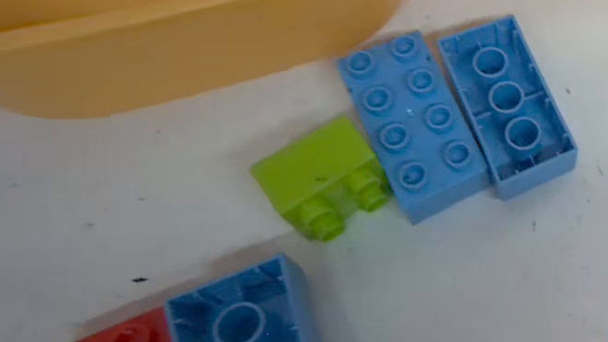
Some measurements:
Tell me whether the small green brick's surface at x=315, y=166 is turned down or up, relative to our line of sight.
Up
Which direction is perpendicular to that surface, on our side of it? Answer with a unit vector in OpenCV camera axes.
x=-0.27, y=-0.36, z=-0.89
